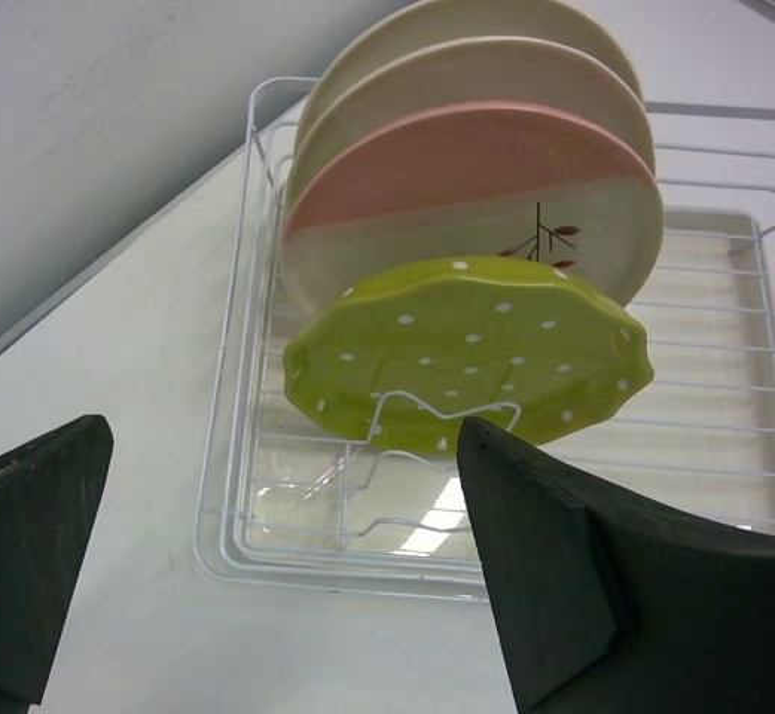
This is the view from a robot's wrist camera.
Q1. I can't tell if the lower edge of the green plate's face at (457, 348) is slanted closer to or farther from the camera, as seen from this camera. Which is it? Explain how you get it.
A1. Normal (right, down, forward): (0.01, 0.88, -0.48)
Result: Farther from the camera

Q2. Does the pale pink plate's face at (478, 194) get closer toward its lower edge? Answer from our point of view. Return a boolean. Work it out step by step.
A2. Normal (right, down, forward): (-0.01, 0.84, -0.55)
Result: False

